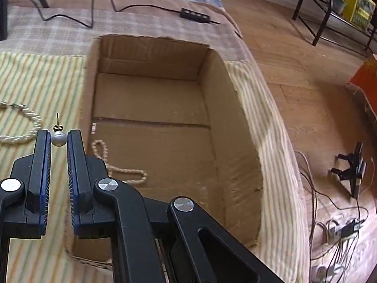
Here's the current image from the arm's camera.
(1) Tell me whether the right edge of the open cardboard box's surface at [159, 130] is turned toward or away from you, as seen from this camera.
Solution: away
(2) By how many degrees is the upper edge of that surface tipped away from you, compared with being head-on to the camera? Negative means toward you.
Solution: 33
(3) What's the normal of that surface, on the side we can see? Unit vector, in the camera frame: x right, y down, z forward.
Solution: (0.35, -0.49, -0.80)
